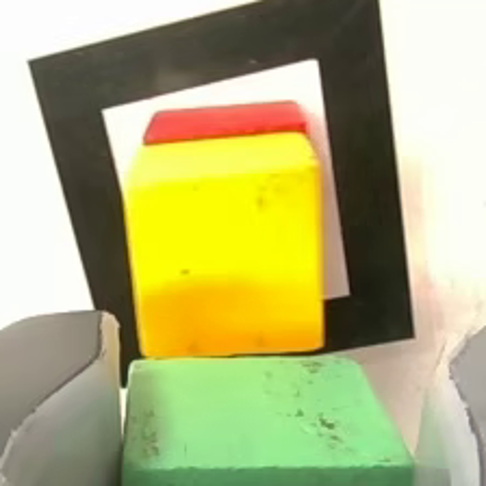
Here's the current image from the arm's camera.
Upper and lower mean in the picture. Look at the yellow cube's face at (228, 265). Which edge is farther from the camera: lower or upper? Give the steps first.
Normal (right, down, forward): x=0.00, y=0.27, z=-0.96
Result: The lower edge
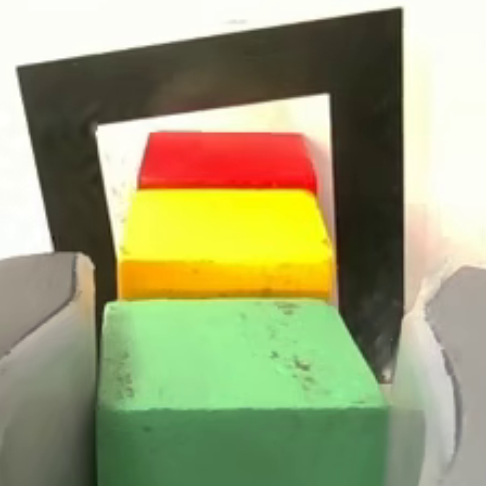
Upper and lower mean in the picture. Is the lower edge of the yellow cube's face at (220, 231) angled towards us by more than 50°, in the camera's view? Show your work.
Normal (right, down, forward): x=0.02, y=-0.93, z=-0.37
Result: Yes
